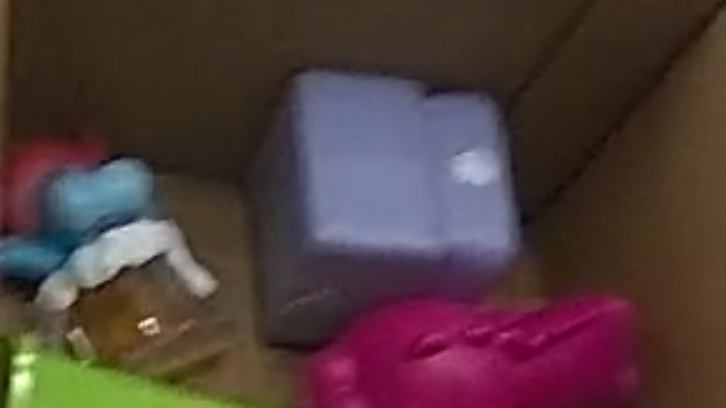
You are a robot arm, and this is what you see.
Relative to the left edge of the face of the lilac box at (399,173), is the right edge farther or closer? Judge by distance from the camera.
farther
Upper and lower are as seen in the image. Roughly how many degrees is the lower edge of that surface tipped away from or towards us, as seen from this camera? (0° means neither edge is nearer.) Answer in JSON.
{"direction": "towards", "degrees": 35}
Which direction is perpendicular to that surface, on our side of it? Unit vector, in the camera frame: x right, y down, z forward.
[0.31, -0.53, -0.79]
